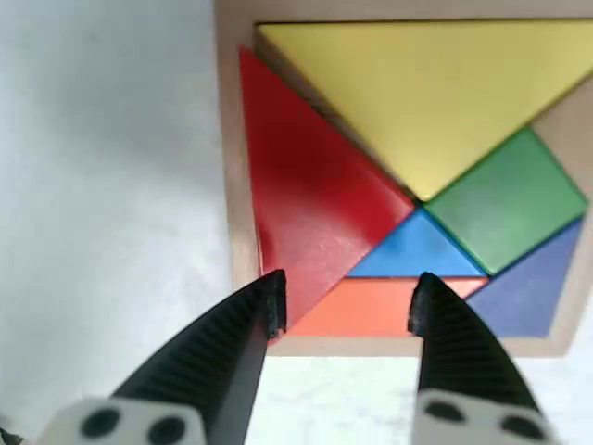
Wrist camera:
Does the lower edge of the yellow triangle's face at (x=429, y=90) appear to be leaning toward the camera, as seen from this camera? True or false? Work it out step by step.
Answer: Normal (right, down, forward): (0.06, 0.43, -0.90)
Result: False
